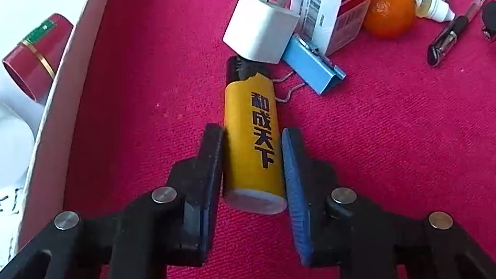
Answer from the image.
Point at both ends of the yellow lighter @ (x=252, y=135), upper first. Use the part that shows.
(x=246, y=55) and (x=258, y=215)
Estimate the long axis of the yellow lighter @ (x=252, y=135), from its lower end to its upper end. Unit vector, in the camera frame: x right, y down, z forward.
(-0.05, -0.81, 0.59)
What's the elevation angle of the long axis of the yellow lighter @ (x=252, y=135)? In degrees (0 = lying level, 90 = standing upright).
11 degrees
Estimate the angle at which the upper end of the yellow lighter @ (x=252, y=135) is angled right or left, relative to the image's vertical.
5 degrees left
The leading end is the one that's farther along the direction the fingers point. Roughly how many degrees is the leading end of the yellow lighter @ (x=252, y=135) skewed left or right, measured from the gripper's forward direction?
3 degrees left
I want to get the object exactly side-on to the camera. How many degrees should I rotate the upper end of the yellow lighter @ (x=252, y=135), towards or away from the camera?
Turn it 39 degrees towards the camera
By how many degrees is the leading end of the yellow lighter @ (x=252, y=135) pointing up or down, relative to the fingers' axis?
24 degrees up
